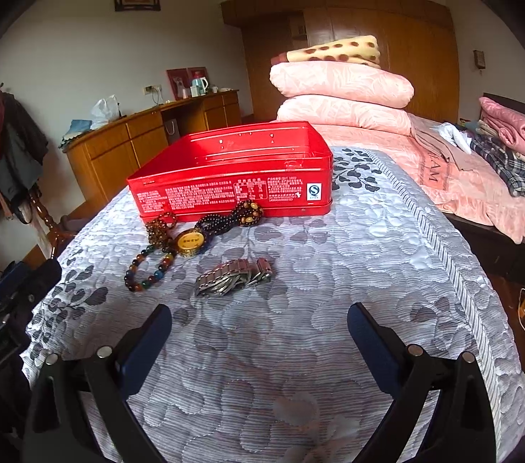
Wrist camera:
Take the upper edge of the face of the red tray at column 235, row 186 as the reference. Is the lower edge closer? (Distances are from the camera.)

no

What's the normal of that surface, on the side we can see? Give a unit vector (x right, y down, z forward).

[-0.07, 0.60, -0.79]

